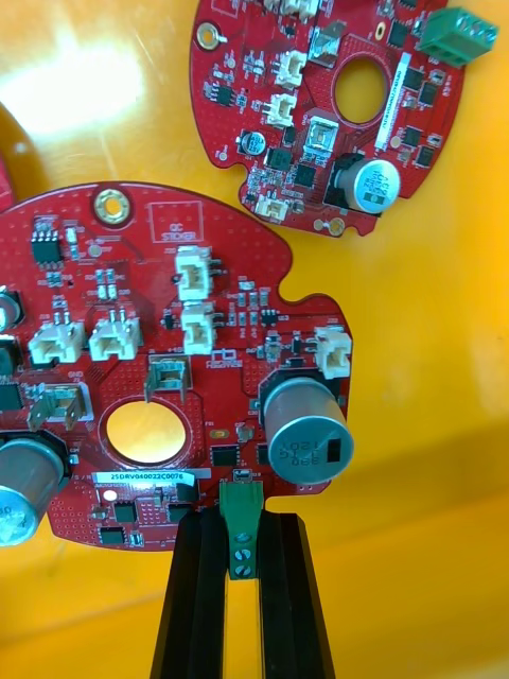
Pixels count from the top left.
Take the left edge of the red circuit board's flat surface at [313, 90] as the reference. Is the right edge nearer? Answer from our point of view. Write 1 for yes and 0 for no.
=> 0
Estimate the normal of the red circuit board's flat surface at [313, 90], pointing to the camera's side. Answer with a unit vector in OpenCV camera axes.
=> (0.28, 0.40, -0.87)
